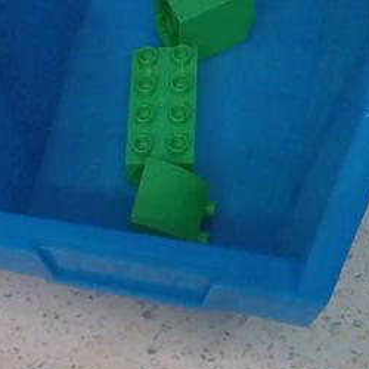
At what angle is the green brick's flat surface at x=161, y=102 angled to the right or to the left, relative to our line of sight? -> Left by 3°
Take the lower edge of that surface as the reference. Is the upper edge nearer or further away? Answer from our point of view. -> Further away
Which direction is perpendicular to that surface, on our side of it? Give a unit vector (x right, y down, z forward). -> x=0.00, y=-0.49, z=-0.87
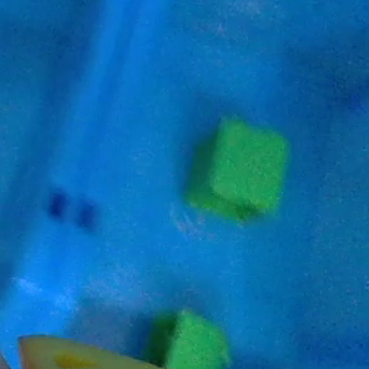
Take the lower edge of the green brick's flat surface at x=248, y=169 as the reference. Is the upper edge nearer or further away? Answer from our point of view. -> Further away
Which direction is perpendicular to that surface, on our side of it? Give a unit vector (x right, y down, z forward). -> x=0.36, y=-0.26, z=-0.89
